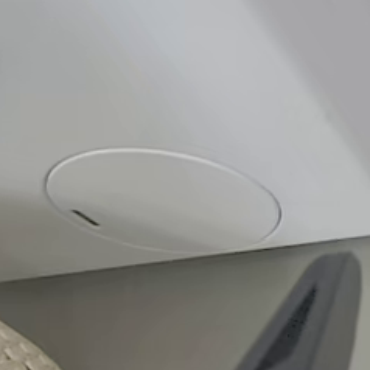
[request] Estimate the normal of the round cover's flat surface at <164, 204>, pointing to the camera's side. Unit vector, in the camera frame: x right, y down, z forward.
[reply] (-0.16, 0.88, -0.45)
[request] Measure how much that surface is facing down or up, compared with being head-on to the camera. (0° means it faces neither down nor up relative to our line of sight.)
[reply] 64 degrees down.
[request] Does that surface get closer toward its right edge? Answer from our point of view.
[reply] Yep.
